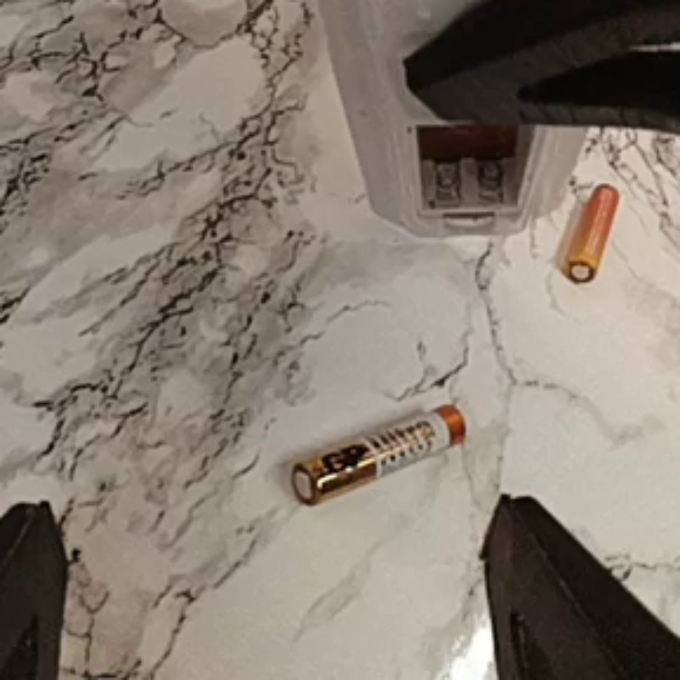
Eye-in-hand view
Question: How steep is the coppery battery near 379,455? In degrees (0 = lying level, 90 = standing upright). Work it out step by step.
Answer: Ends: left 294,489; right 463,419
Axis, right to left (right, down, forward): [-0.77, 0.22, -0.59]
Up: [0.40, -0.46, -0.79]
Result: 3 degrees

